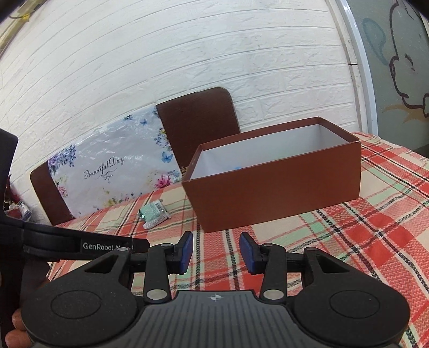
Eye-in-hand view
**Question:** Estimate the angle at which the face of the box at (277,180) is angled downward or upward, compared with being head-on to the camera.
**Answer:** Down by 31°

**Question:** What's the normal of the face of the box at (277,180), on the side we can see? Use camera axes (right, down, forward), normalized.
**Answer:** [-0.07, 0.48, -0.88]

